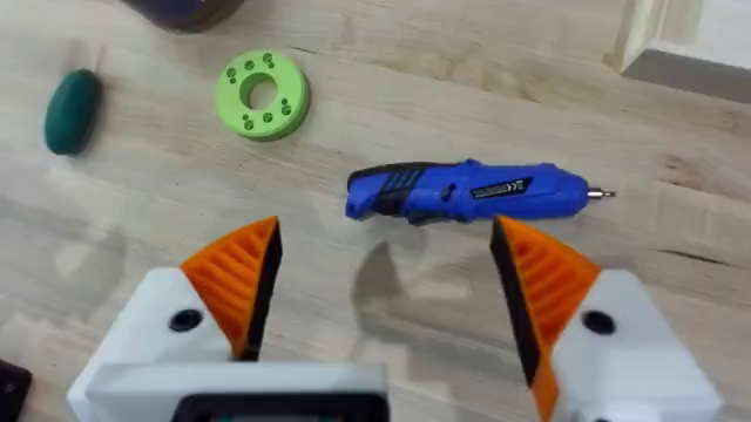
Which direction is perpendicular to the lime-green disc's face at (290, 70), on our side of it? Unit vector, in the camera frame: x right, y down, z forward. [-0.12, -0.13, -0.98]
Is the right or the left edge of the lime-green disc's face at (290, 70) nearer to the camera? right
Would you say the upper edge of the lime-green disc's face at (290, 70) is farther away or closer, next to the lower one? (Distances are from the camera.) farther away
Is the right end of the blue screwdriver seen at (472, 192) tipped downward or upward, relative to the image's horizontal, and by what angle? 0°
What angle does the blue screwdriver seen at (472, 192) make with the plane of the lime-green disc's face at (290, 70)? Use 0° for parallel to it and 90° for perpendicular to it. 3°
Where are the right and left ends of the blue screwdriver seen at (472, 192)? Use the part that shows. (614, 191) and (346, 192)
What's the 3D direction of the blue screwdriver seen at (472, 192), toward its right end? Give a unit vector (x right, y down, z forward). [0.99, 0.00, -0.16]
